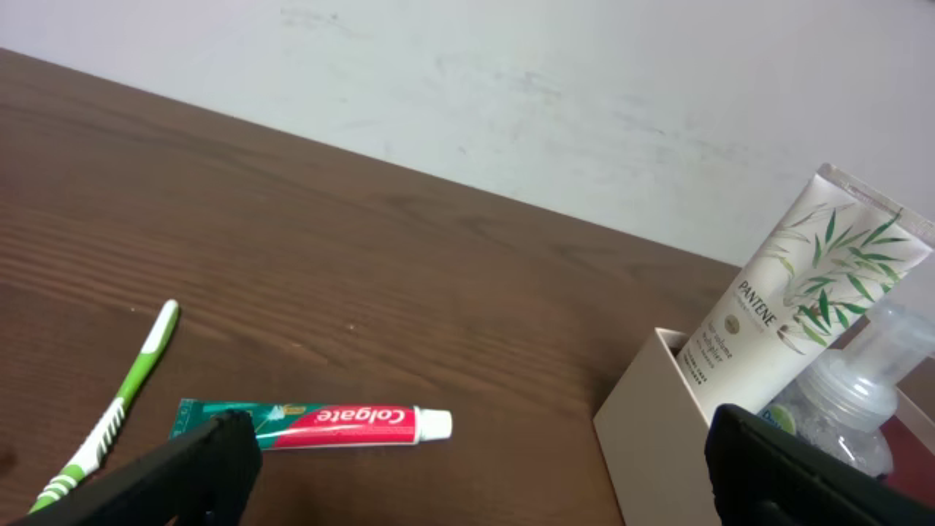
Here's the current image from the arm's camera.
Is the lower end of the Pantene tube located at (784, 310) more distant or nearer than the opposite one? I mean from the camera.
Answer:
More distant.
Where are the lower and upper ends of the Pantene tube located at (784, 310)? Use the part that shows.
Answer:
(692, 405) and (894, 197)
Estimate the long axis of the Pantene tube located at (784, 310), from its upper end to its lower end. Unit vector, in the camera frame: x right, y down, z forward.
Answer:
x=-0.40, y=0.78, z=0.48
